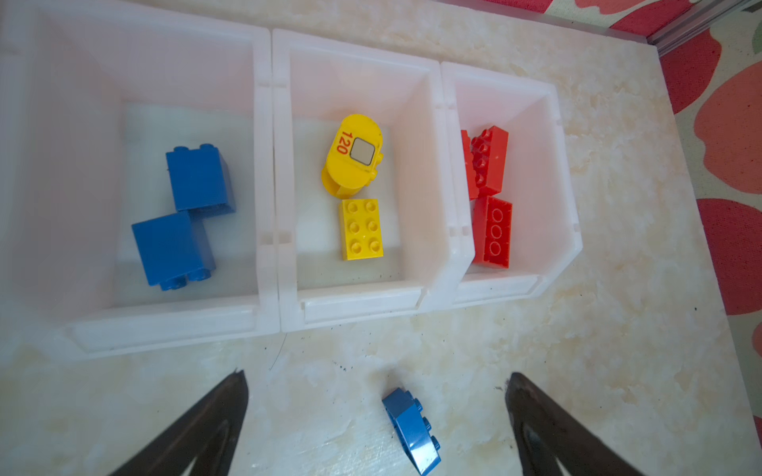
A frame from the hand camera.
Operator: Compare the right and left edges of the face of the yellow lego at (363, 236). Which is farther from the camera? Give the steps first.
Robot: Normal (right, down, forward): (0.33, -0.12, -0.94)
Result: Right.
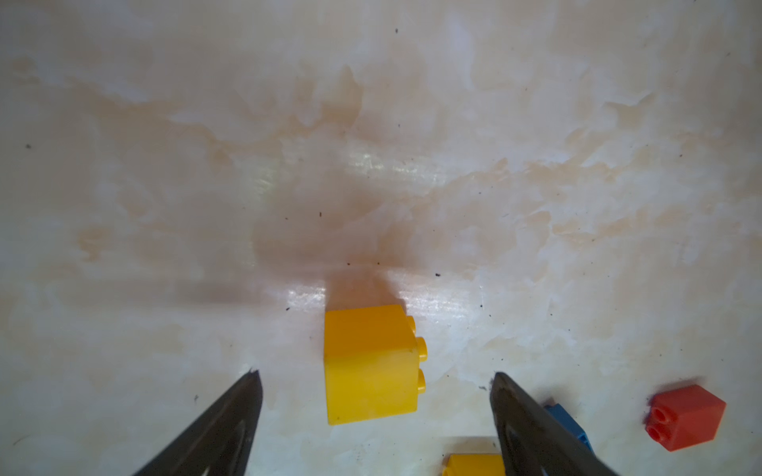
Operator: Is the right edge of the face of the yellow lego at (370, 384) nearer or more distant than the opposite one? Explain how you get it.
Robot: Normal (right, down, forward): (0.18, 0.27, -0.95)
Result: More distant.
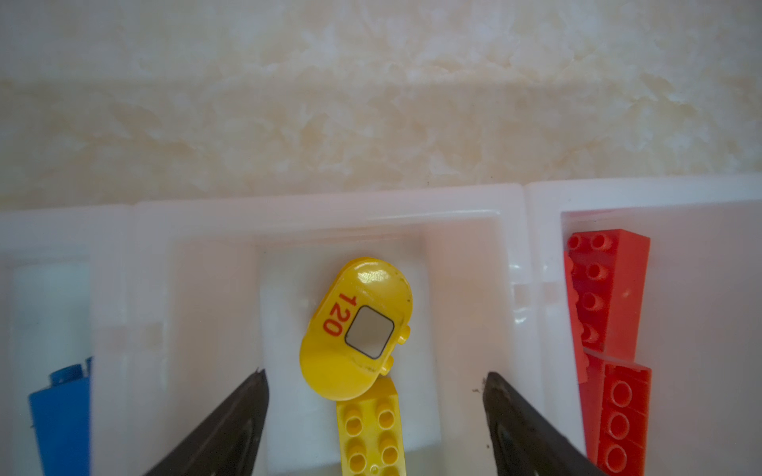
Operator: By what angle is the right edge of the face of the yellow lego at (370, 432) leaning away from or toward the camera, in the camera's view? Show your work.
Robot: Normal (right, down, forward): (0.13, -0.03, -0.99)
Result: 6° away.
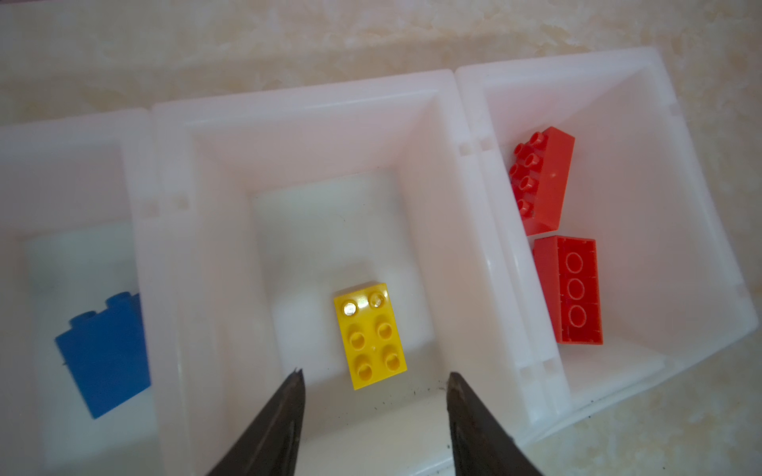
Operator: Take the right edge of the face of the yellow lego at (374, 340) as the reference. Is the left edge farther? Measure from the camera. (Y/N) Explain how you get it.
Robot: Normal (right, down, forward): (0.18, -0.13, -0.97)
Result: N
